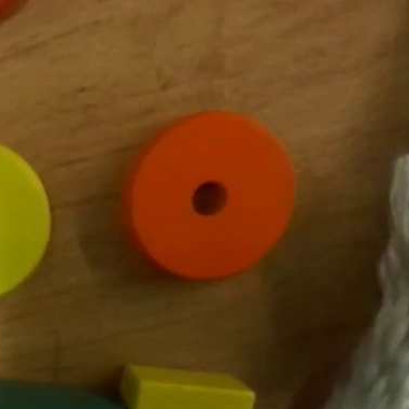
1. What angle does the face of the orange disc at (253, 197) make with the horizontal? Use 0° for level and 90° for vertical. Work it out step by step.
Normal (right, down, forward): (0.27, 0.10, -0.96)
Up: (0.28, 0.12, -0.95)
Result: 1 deg
